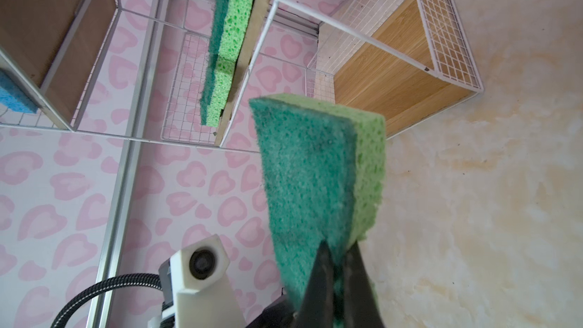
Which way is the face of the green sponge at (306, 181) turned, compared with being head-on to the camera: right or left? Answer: left
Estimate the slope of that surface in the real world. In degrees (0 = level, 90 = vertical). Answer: 22°
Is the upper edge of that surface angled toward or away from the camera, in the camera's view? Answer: toward
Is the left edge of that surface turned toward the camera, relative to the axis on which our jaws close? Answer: nope
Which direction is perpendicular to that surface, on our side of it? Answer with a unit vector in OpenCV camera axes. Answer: [-0.82, 0.27, -0.51]
